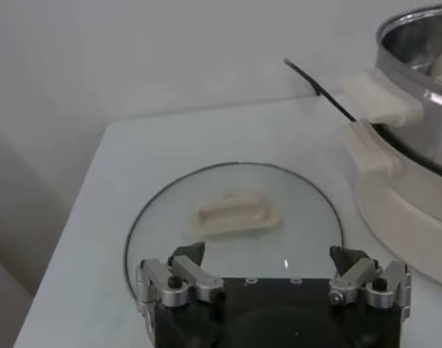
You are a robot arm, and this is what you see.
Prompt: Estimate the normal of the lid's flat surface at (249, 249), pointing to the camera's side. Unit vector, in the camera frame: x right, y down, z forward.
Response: (-0.11, -0.73, -0.67)

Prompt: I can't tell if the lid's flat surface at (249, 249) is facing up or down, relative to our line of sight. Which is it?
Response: Up.

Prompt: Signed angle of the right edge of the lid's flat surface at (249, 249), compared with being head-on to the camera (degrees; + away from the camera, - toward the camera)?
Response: -3

